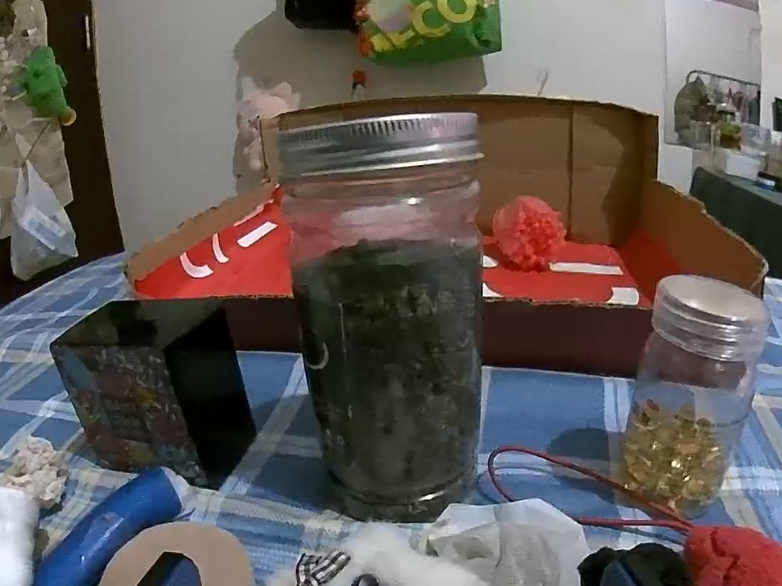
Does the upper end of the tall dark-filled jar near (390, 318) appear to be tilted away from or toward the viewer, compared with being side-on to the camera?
toward
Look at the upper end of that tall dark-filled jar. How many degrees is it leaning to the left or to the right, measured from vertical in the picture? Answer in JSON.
{"direction": "left", "degrees": 3}
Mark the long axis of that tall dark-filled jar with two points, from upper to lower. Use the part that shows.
(378, 113) and (402, 523)
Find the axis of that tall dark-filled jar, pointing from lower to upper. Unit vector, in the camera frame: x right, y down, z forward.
[-0.05, -0.94, -0.33]
